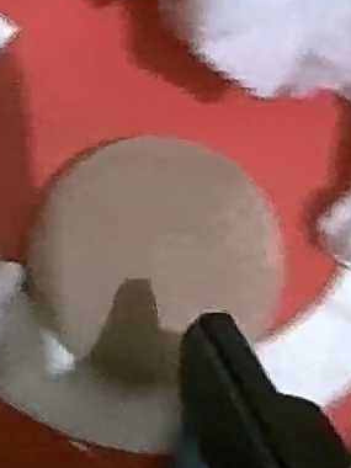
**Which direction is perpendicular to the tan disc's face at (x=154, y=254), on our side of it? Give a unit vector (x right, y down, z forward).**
x=0.15, y=-0.21, z=-0.97

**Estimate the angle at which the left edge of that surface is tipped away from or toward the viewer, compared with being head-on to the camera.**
7 degrees toward.

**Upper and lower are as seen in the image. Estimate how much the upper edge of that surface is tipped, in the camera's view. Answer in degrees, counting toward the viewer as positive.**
-11

